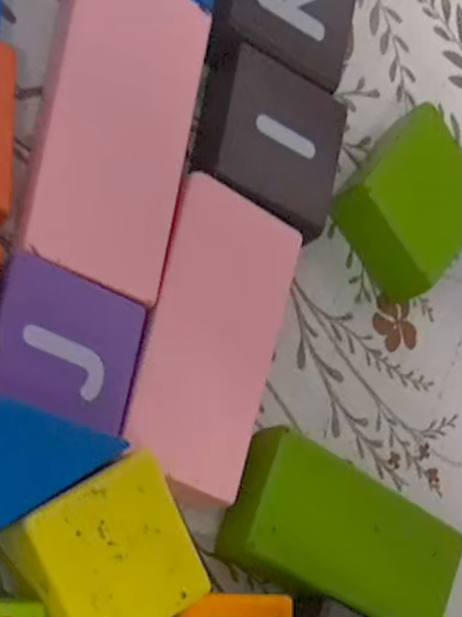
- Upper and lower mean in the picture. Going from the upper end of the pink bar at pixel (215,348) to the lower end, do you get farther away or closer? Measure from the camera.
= closer
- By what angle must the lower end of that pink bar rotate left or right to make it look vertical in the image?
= turn it 13° right
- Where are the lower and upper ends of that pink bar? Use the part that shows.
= (182,496) and (251,184)
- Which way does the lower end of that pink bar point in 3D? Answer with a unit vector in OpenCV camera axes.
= (-0.22, 0.90, -0.38)
